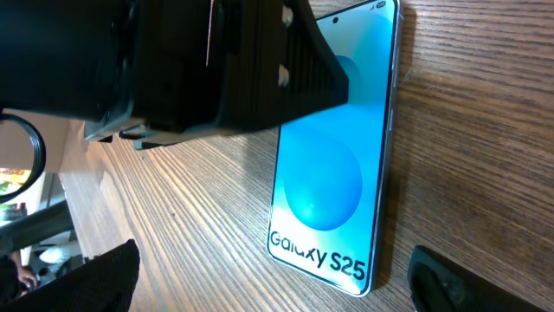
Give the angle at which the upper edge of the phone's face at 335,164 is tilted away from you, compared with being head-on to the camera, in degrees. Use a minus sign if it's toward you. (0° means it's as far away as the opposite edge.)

4

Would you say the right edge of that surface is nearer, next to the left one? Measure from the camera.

yes

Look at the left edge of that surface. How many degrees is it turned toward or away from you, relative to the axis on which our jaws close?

43 degrees away

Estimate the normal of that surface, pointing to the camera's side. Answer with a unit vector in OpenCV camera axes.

x=-0.68, y=-0.09, z=-0.73

